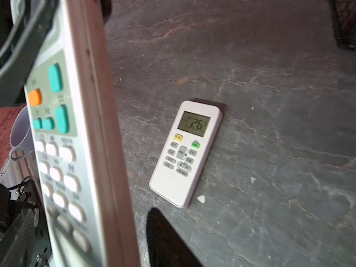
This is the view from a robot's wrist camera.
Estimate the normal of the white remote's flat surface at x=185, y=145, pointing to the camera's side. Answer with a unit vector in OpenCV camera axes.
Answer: [-0.43, -0.31, -0.85]
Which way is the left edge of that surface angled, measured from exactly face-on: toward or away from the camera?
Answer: Away.
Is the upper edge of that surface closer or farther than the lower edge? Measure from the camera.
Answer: Farther.
